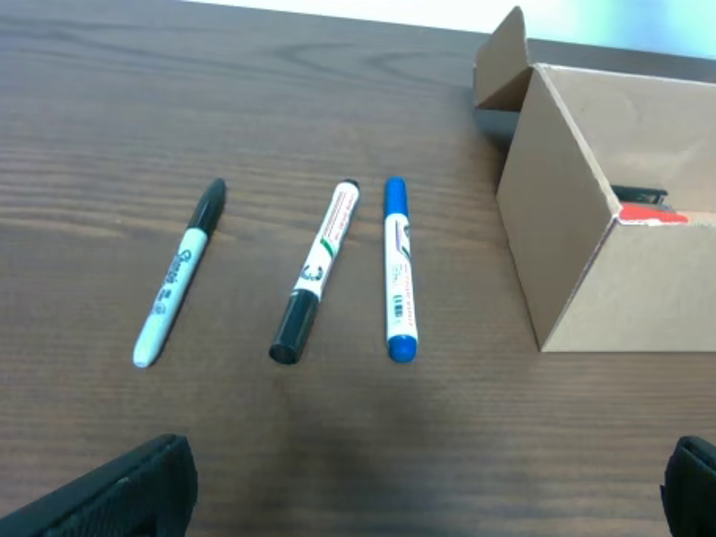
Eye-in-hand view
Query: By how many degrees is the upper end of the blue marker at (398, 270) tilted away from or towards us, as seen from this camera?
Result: 45 degrees away from us
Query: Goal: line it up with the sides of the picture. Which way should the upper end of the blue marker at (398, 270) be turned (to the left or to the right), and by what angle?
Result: turn it 2 degrees to the right
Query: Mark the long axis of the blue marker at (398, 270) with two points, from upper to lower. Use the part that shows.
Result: (394, 178) and (402, 362)
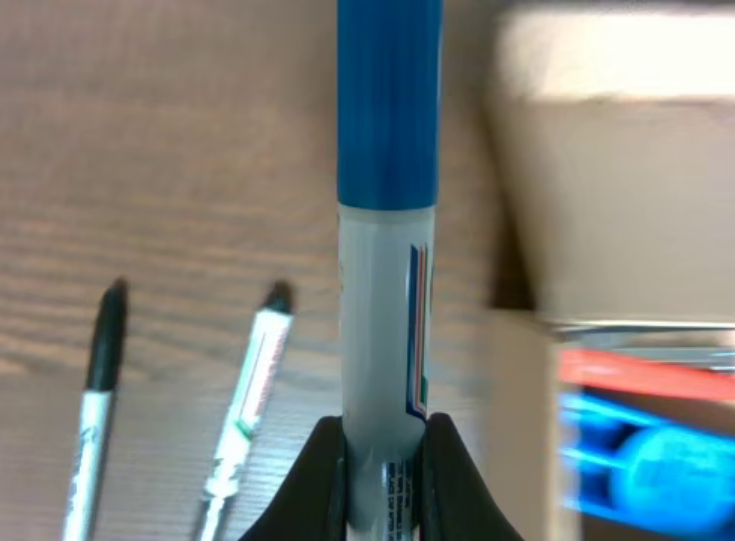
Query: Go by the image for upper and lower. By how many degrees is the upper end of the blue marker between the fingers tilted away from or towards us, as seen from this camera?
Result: 16 degrees towards us
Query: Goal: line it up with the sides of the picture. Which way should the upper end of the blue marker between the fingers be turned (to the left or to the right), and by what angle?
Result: turn it 2 degrees to the left
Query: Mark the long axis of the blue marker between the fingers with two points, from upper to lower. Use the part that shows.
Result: (393, 0) and (379, 540)
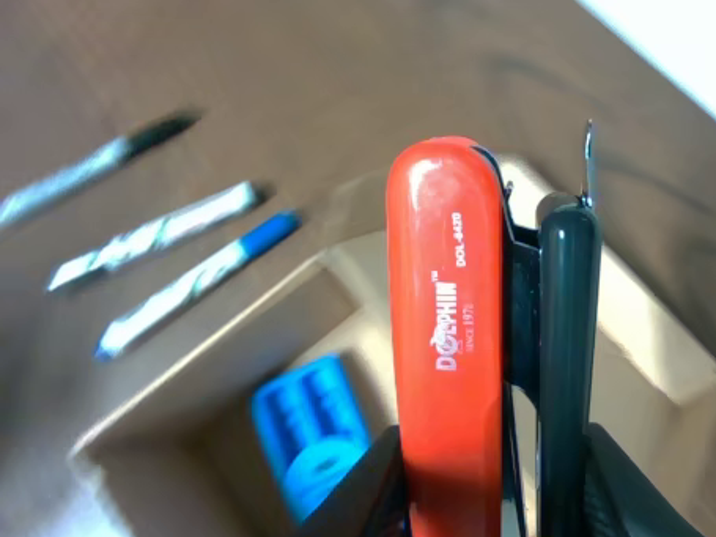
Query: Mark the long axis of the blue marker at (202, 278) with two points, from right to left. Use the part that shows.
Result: (296, 214) and (91, 353)
